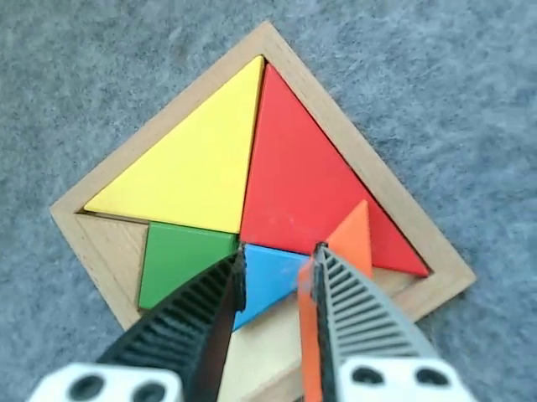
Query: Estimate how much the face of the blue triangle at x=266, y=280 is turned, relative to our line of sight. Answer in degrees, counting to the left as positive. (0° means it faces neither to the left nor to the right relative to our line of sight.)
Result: 11
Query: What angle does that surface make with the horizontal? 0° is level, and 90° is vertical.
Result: 2°.
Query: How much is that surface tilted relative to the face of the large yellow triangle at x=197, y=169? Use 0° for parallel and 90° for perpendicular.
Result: 2°.
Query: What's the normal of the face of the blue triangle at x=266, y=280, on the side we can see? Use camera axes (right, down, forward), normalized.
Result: (-0.18, 0.02, -0.98)
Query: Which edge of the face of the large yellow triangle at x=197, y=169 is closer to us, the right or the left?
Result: Right.
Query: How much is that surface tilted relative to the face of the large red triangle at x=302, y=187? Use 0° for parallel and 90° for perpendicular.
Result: 1°.
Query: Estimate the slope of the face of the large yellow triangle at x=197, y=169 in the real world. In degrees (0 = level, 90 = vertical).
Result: 0°.
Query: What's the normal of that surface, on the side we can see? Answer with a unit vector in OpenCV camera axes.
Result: (-0.21, 0.01, -0.98)
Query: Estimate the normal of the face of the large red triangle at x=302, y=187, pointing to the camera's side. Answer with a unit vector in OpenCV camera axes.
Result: (-0.21, 0.00, -0.98)
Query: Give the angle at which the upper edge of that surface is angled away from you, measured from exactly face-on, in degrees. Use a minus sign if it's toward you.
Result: 2
